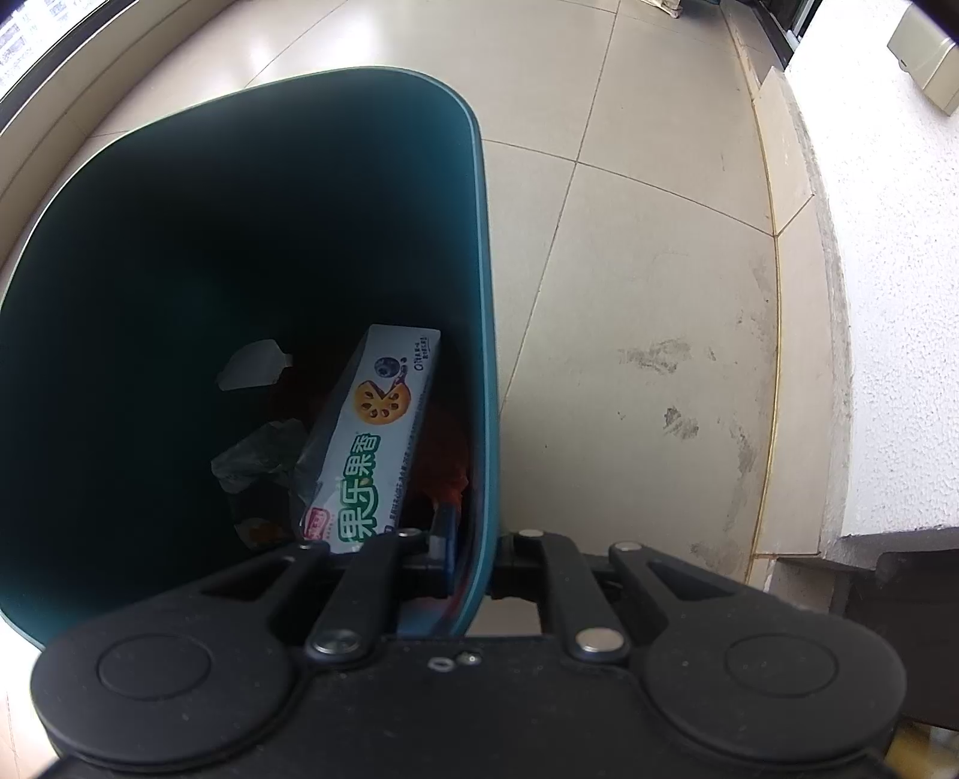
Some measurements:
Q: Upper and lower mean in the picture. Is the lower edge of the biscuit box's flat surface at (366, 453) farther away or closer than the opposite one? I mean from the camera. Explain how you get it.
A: Normal (right, down, forward): [-0.05, -0.57, -0.82]
Result: closer
